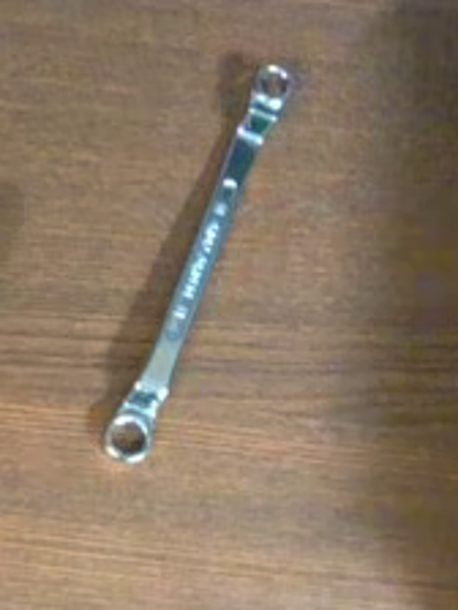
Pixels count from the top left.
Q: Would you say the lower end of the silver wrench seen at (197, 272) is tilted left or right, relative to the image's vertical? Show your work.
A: Ends: lower (123, 462); upper (276, 65)
Result: Left
